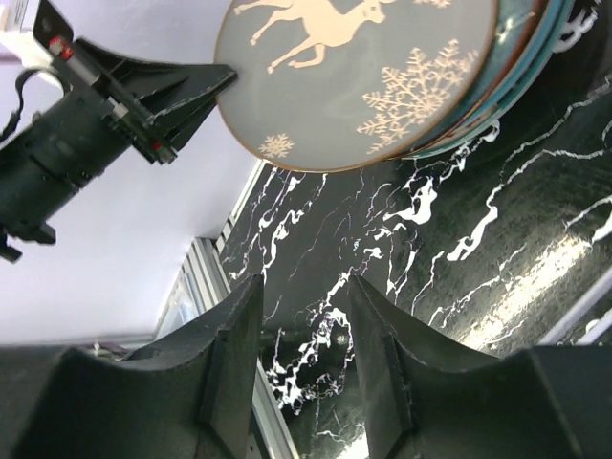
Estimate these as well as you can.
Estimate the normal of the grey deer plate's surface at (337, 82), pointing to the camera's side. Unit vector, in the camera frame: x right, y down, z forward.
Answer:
x=-0.41, y=-0.19, z=-0.89
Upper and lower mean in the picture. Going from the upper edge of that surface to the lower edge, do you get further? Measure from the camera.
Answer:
nope
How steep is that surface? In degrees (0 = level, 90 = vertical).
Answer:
27°
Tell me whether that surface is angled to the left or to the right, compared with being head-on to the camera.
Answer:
to the left
